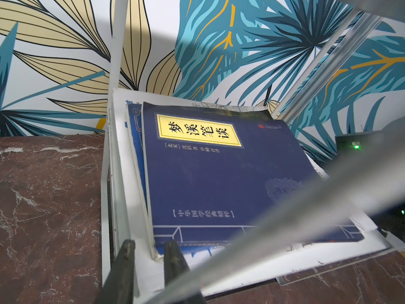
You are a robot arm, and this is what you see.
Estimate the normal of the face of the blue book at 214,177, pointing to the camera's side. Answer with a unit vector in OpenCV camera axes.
x=0.43, y=-0.59, z=-0.68
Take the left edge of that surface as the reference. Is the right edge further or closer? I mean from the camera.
further
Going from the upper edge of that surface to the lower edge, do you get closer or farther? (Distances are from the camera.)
closer
